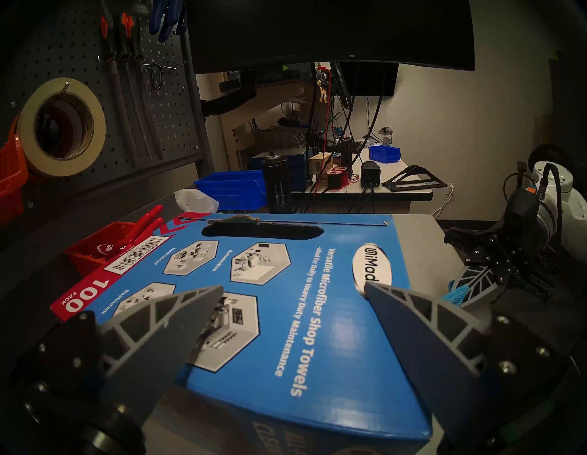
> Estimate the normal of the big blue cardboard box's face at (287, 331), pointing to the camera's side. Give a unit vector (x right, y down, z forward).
(-0.10, -0.90, -0.43)
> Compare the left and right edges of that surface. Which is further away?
Left
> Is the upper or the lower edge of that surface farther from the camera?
Upper
